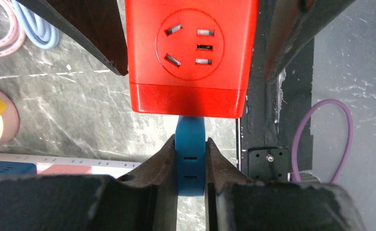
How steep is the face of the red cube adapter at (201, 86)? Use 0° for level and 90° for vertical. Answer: 9°.
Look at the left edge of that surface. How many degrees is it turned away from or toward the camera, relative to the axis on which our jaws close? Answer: 1° toward.
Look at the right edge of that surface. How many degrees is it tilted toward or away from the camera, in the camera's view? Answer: 0°.
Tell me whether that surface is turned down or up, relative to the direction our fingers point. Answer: Up.
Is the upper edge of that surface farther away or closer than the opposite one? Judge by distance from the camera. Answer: Closer.
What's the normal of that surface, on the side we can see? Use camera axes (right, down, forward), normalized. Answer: [-0.06, 0.37, -0.93]
